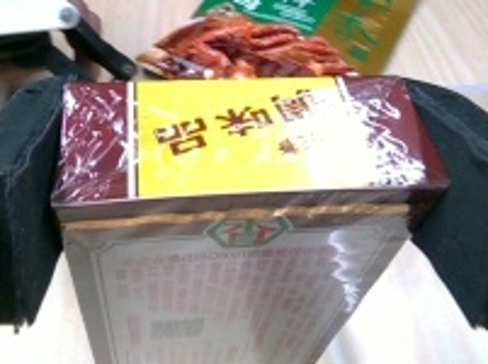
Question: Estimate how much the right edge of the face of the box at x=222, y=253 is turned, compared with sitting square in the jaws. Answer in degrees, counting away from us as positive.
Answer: 5

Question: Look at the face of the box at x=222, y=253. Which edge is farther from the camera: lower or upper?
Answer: Lower.

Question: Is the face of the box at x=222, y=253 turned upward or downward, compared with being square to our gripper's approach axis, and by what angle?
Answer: Down by 25 deg.

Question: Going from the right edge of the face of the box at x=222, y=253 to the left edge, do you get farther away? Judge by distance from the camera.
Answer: No.

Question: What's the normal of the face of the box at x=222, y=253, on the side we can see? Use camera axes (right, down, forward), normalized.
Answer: [0.16, 0.81, -0.56]

